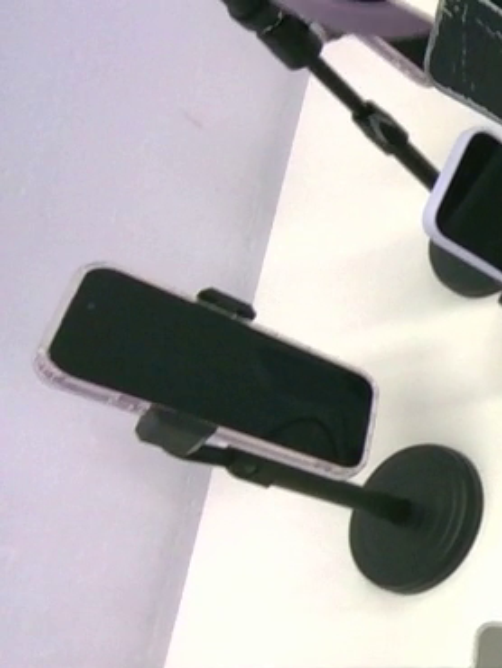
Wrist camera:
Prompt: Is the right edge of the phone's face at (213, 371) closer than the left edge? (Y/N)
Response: N

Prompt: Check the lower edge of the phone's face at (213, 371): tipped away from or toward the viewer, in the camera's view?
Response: toward

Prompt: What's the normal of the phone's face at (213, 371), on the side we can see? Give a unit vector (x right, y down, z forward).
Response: (0.40, -0.48, -0.78)

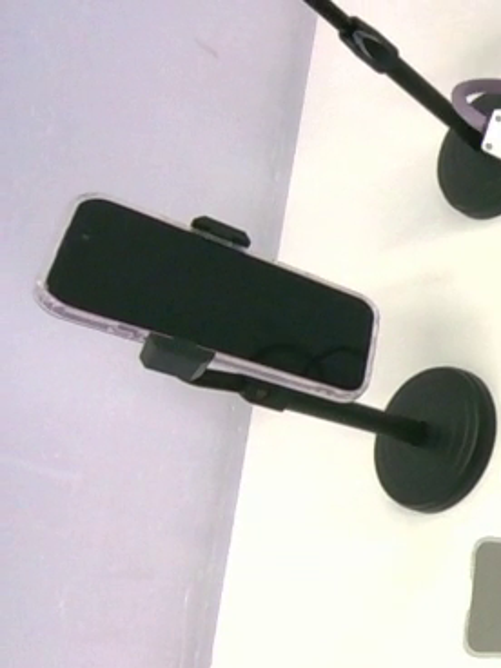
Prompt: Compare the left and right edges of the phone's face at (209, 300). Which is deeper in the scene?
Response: right

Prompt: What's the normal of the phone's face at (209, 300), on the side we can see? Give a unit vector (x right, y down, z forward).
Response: (0.31, -0.45, -0.84)

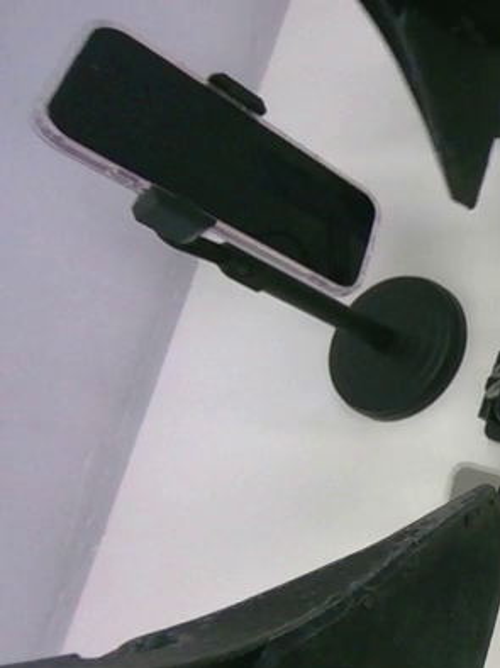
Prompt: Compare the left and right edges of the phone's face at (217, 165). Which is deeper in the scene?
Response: right

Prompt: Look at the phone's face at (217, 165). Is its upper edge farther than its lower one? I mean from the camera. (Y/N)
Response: Y

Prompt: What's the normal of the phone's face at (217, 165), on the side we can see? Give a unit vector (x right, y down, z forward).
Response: (0.45, -0.28, -0.85)

